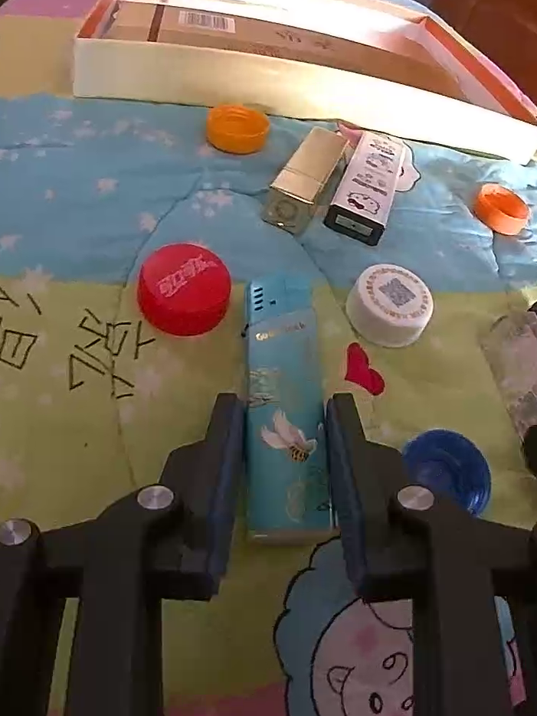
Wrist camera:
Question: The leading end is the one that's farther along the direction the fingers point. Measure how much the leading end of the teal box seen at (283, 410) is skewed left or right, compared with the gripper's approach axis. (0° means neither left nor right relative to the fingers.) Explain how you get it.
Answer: Ends: upper (279, 276); lower (288, 542)
Axis, lower to upper (right, down, forward): (-0.01, -0.84, 0.54)
Fingers: (0.03, -0.41, 0.91)
Result: left by 2°

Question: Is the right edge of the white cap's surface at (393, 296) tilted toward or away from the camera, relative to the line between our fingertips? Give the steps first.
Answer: Normal (right, down, forward): (0.15, -0.52, -0.84)
Line between the fingertips: (1.00, 0.01, -0.03)
Result: away from the camera

